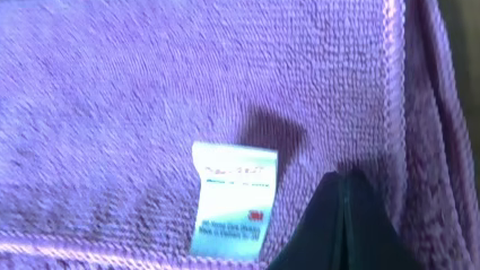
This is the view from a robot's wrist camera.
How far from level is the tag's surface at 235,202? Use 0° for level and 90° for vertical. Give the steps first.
Normal (right, down, forward): [-0.44, -0.07, -0.89]
Up: [-0.44, -0.03, -0.90]
Result: 2 deg
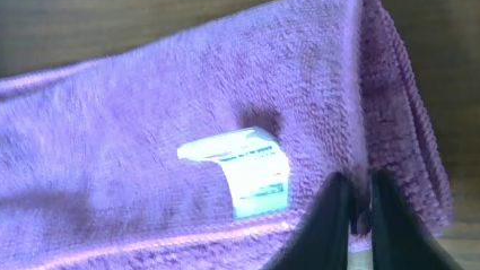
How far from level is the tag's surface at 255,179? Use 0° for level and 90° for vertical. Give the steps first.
Normal (right, down, forward): [-0.65, 0.18, -0.74]
Up: [-0.55, -0.06, -0.84]
Result: 16 deg
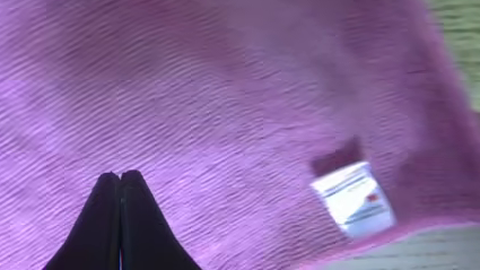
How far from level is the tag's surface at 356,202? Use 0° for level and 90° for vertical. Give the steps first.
Normal (right, down, forward): [0.48, 0.37, -0.79]
Up: [0.50, 0.38, -0.78]
Result: 1 deg
